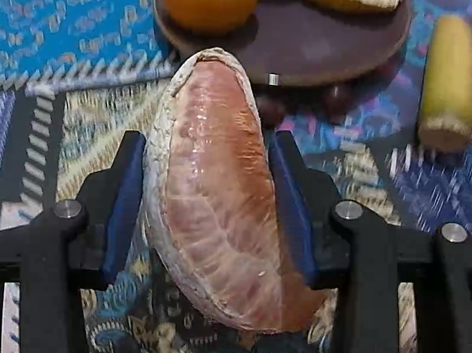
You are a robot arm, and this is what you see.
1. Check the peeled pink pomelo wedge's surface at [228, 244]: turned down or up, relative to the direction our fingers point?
Up.
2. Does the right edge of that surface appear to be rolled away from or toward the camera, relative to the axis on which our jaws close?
Away from the camera.
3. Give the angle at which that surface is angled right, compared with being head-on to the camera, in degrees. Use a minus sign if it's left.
13
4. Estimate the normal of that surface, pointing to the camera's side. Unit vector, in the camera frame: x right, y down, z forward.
[0.25, -0.13, -0.96]
